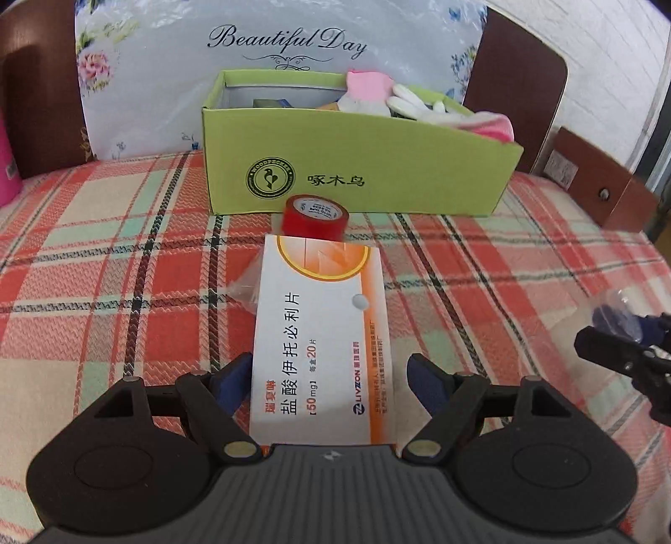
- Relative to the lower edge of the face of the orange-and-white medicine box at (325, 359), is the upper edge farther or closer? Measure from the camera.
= Farther.
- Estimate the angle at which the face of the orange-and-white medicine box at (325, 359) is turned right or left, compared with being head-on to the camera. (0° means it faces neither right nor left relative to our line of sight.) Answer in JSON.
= {"direction": "right", "degrees": 9}
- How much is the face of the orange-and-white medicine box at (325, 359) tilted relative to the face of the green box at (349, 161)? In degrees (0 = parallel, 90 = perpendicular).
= 81°.
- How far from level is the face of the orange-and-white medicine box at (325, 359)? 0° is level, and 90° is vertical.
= 10°.
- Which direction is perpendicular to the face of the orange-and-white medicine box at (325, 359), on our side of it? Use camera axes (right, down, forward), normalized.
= (0.18, -0.54, -0.82)
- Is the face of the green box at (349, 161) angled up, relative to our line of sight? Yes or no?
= No.
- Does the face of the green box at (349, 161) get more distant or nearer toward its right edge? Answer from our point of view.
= More distant.
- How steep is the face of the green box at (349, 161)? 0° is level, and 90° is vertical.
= 89°.
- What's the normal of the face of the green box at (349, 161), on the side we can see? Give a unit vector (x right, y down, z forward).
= (0.22, 0.75, -0.63)
